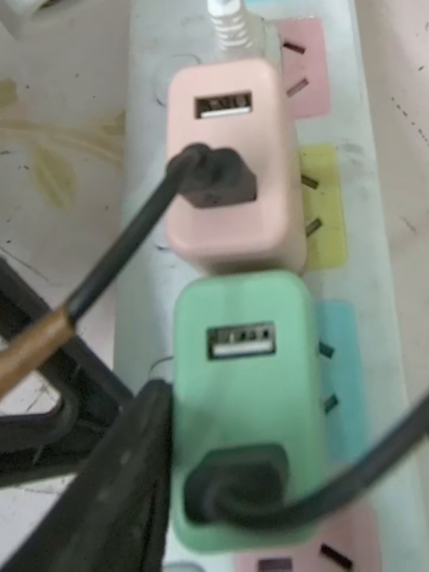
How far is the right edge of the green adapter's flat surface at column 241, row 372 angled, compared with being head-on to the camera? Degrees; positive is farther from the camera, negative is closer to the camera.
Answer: -7
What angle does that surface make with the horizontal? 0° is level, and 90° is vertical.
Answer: 4 deg
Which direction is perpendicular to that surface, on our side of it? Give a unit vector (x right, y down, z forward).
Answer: (-0.17, -0.10, -0.98)
